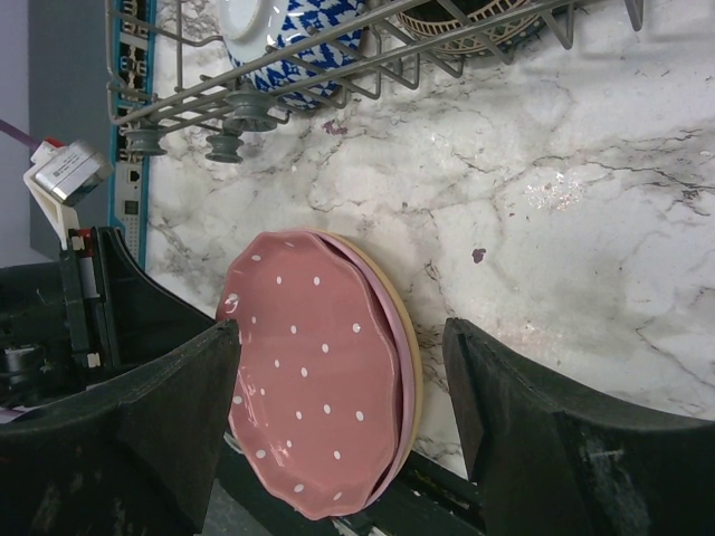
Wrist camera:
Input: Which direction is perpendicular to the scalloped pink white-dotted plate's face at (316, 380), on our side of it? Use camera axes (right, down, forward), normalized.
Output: [-0.69, 0.05, -0.73]
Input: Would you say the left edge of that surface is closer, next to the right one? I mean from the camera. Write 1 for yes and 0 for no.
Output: 0
